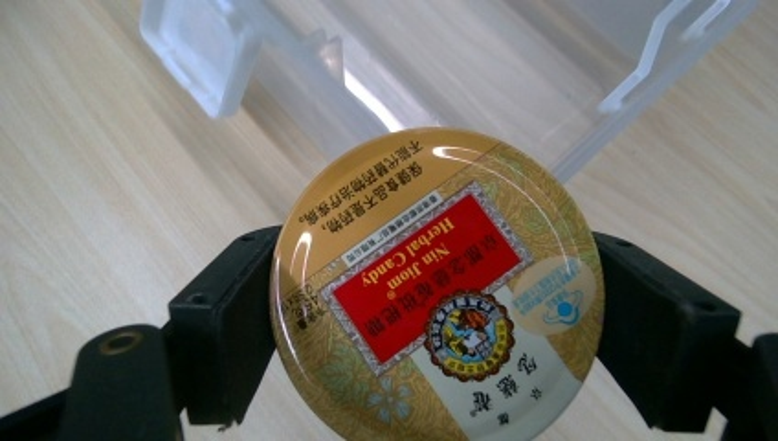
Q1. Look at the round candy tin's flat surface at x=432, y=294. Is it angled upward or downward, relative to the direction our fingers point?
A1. Upward.

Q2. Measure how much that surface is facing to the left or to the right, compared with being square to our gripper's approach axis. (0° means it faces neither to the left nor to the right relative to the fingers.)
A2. 1° to the left.

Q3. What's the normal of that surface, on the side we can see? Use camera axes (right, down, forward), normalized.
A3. x=0.00, y=-0.14, z=-0.99

